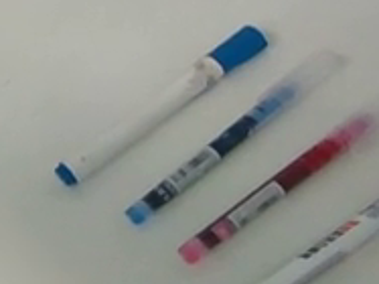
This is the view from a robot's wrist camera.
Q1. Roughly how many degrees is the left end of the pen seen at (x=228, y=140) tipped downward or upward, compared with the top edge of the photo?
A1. downward by 40°

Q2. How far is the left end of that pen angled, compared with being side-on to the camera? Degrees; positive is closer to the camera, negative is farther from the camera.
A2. 26

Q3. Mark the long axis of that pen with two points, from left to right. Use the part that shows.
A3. (x=131, y=220) and (x=334, y=52)

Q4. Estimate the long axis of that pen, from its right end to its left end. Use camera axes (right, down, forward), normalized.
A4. x=-0.67, y=0.62, z=-0.41

